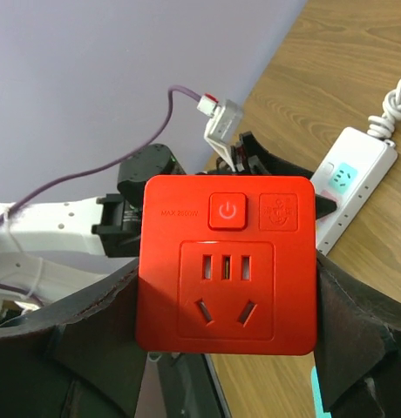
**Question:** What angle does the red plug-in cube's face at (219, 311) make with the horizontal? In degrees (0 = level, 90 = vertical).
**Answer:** 50 degrees.

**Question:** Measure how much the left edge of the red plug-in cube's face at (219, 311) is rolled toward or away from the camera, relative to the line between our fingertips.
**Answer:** 2 degrees away from the camera.

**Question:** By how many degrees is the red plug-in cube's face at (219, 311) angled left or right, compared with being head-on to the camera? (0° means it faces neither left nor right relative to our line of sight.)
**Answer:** 6 degrees left.

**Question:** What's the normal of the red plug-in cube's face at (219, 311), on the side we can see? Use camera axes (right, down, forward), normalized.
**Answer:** x=-0.16, y=-0.21, z=-0.96

